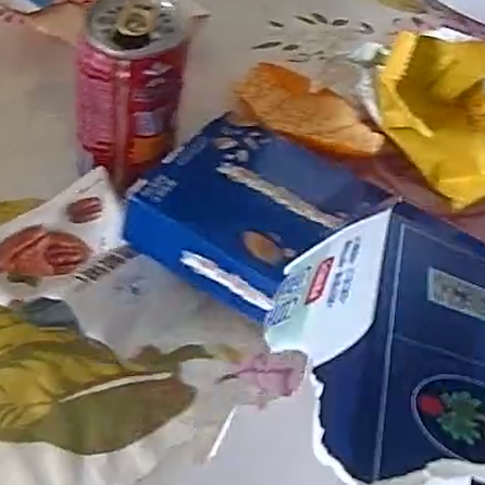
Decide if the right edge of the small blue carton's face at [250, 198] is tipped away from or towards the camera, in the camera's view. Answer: Away.
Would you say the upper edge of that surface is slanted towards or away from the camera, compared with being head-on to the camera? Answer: Away.
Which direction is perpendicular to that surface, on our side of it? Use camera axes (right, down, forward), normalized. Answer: [0.14, -0.62, -0.77]
